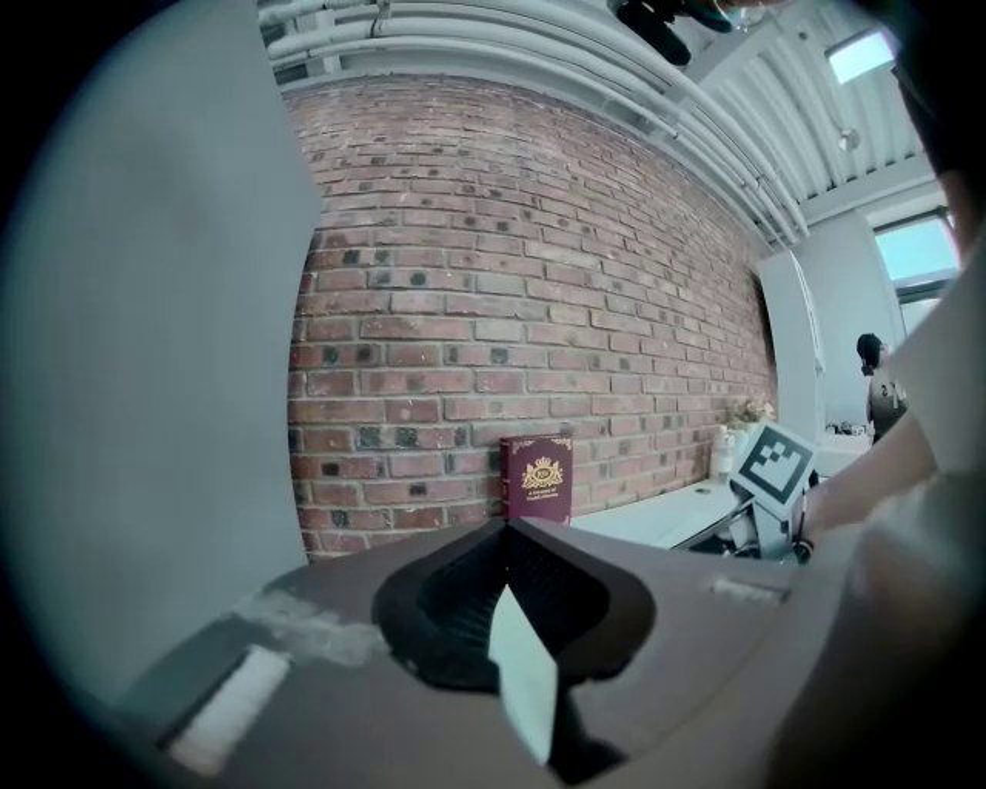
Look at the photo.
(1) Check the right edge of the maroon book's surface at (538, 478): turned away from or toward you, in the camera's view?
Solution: Away from me
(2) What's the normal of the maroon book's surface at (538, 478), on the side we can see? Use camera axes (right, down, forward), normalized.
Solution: (0.25, -0.07, -0.96)
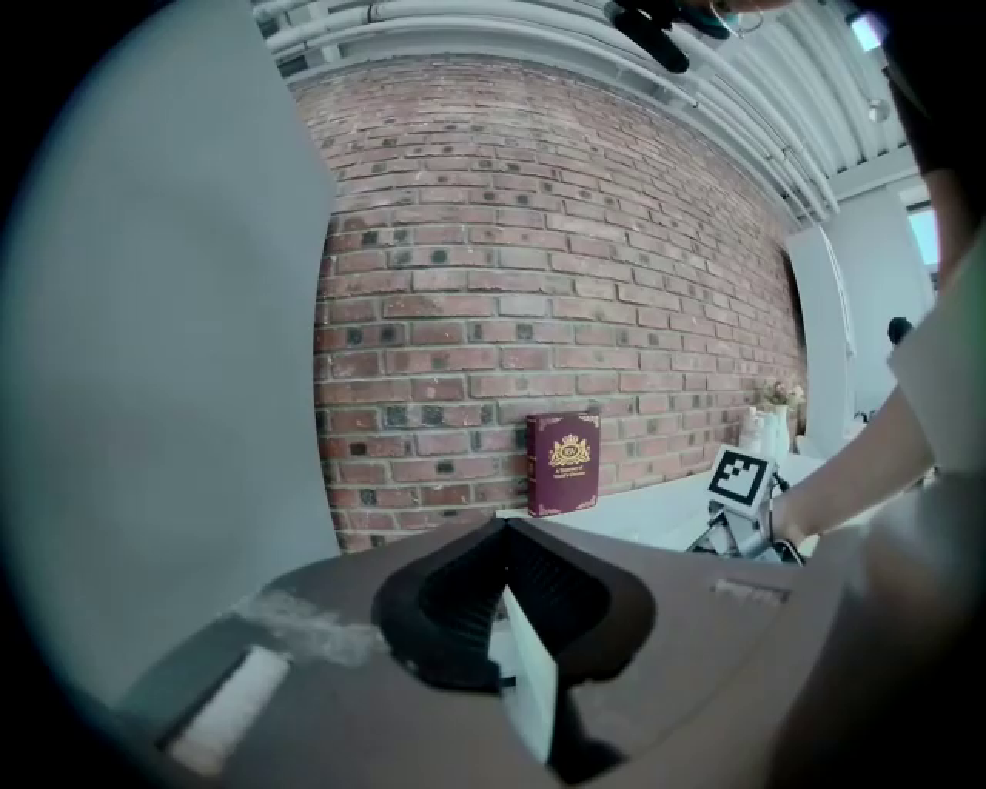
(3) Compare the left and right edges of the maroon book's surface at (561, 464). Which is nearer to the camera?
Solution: The left edge
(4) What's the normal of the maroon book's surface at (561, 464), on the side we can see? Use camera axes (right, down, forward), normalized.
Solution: (0.16, 0.00, -0.99)
